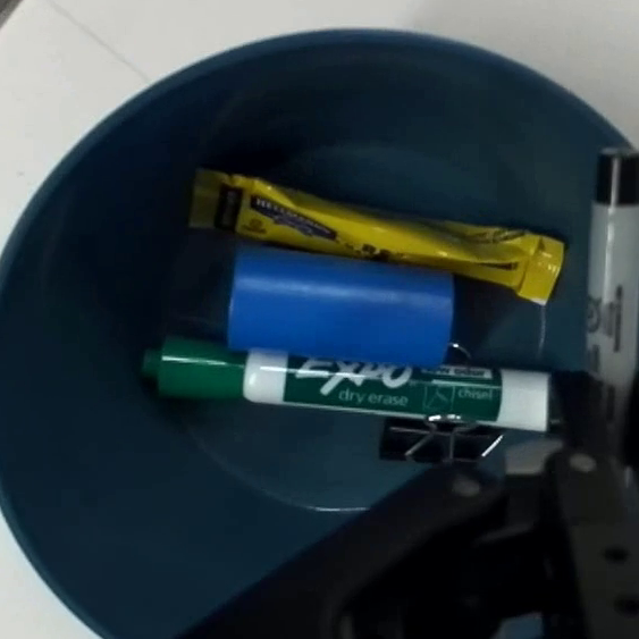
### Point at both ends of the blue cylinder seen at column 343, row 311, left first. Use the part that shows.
column 229, row 298 and column 452, row 323

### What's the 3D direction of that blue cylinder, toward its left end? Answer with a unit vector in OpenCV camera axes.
x=-0.99, y=-0.11, z=-0.03

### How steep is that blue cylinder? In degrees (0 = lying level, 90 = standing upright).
0°

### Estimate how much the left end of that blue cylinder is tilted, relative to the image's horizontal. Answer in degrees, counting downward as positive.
-6

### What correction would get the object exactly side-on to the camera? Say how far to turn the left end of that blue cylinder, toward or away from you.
Turn it 3° away from me

